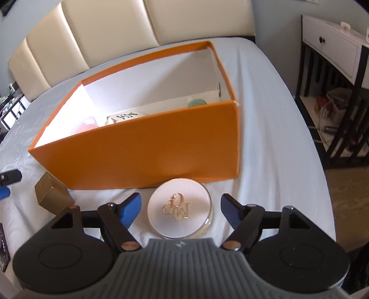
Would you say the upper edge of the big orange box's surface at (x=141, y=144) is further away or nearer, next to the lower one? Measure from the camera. Nearer
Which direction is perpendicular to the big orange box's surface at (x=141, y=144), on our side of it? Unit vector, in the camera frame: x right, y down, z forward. x=-0.03, y=0.76, z=-0.65
